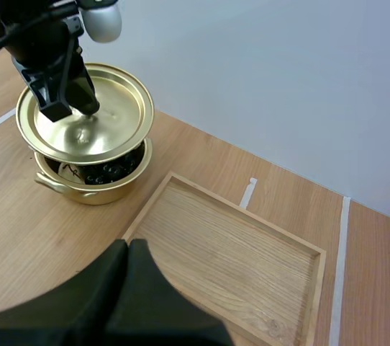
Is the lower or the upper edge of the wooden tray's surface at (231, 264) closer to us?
The lower edge.
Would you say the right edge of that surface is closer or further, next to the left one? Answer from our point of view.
Further.
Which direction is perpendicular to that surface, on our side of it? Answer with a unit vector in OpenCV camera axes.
[0.22, -0.61, -0.76]
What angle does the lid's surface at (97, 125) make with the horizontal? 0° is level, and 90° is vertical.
8°.
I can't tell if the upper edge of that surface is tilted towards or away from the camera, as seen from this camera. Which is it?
Away from the camera.
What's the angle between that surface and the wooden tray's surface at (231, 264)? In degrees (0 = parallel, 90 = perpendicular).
7°.
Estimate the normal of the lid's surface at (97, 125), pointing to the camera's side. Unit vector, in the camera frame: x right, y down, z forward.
[0.24, -0.51, -0.82]
